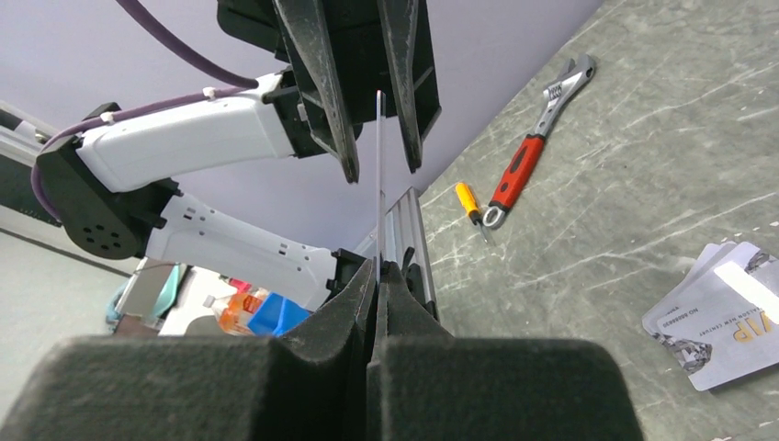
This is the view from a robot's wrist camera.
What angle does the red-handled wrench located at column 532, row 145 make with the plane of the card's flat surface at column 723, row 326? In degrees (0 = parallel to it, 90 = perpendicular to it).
0°.
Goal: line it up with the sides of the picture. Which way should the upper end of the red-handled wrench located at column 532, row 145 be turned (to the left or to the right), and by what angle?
Turn it 28° to the left.
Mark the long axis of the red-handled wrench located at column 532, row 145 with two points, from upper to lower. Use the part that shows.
column 582, row 52 and column 487, row 227
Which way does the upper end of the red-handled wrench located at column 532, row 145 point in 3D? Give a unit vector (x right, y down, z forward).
(0.49, -0.87, 0.03)
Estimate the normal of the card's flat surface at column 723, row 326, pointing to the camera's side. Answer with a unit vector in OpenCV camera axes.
(-0.80, -0.45, -0.41)
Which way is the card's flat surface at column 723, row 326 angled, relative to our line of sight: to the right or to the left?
To the left.
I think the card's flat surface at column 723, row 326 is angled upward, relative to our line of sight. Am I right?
Yes.
